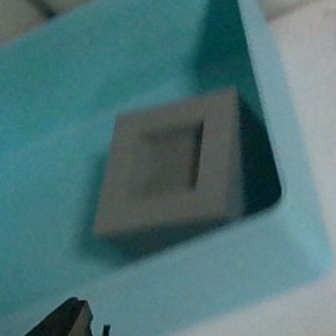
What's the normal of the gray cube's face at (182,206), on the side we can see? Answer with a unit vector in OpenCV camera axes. x=-0.47, y=-0.48, z=-0.74
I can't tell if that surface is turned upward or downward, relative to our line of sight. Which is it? up
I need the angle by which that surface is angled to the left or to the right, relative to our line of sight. left by 31°
